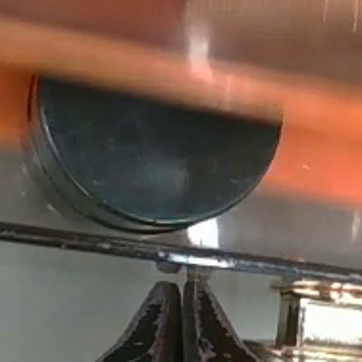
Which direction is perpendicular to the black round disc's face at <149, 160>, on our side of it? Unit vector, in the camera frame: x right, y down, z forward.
(0.34, -0.17, -0.93)
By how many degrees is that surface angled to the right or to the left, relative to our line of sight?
right by 18°
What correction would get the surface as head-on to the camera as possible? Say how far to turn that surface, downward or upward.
turn it down by 12°
